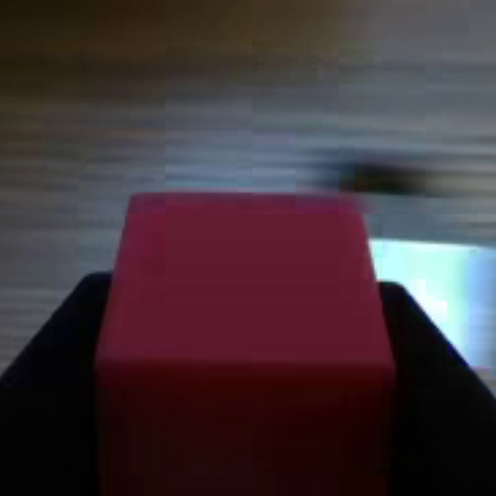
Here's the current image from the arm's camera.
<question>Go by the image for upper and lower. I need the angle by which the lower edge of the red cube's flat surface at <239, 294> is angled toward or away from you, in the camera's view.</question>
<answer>Toward me by 51 degrees</answer>
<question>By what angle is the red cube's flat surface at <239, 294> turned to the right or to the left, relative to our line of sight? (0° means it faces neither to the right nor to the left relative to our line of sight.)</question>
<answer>To the right by 4 degrees</answer>
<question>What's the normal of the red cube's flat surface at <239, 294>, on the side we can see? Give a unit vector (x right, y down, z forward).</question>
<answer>x=0.04, y=-0.80, z=-0.59</answer>
